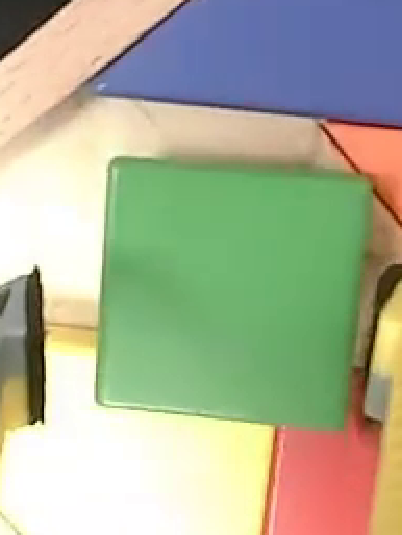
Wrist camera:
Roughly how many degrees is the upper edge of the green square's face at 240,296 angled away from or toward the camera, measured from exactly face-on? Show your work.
Normal (right, down, forward): x=0.04, y=0.26, z=-0.97
Result: Toward by 17 deg

